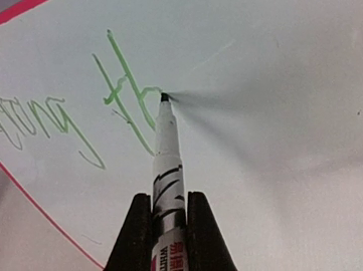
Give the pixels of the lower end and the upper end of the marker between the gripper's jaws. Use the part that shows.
(170, 270) and (166, 93)
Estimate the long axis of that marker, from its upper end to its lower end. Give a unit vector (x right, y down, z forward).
x=0.04, y=0.50, z=-0.87
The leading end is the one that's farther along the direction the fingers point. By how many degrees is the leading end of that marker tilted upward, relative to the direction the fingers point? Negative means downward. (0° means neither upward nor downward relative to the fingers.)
-14
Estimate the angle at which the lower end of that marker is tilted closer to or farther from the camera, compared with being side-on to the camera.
58 degrees closer.
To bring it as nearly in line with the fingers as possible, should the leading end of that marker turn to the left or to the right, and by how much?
Turn it 1 degree right.
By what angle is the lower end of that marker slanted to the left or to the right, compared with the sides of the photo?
1 degree right.
